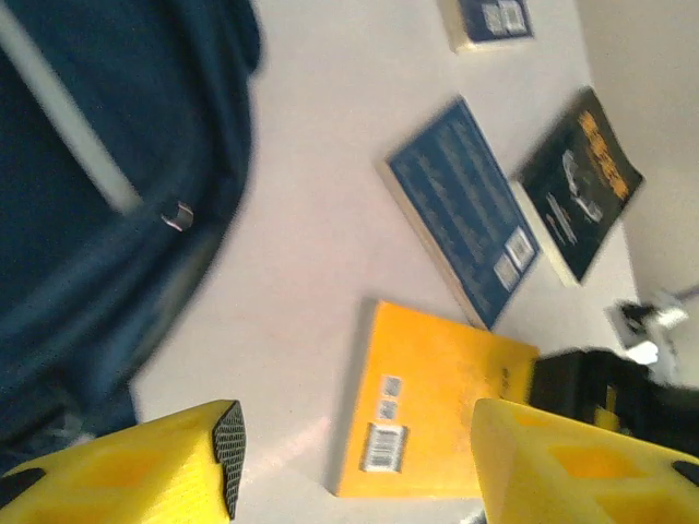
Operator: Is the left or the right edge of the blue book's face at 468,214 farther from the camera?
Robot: the right edge
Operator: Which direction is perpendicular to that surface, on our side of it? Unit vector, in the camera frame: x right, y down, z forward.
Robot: x=0.57, y=-0.08, z=-0.82
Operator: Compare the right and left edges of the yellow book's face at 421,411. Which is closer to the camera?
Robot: the left edge
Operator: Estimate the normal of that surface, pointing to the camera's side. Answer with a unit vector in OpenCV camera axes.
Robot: x=0.55, y=-0.03, z=-0.84
